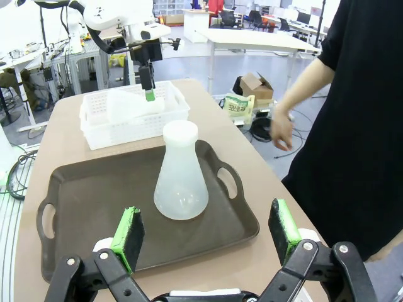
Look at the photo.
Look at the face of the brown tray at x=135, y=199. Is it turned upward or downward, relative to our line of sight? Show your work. Normal (right, down, forward): [0.05, -0.76, -0.64]
Result: up
